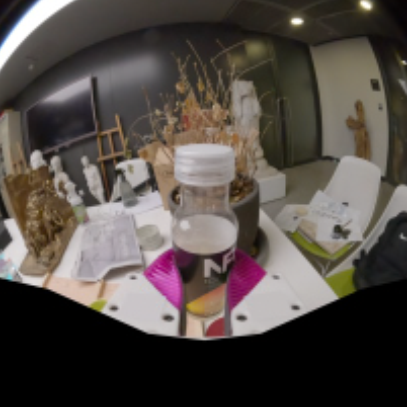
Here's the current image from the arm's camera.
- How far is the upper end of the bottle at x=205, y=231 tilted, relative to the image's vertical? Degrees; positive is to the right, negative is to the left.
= 0
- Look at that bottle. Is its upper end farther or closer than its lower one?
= Closer.
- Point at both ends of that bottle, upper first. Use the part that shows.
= x=205, y=144 and x=205, y=317
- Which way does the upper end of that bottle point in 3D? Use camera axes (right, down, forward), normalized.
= (0.00, -0.93, -0.37)
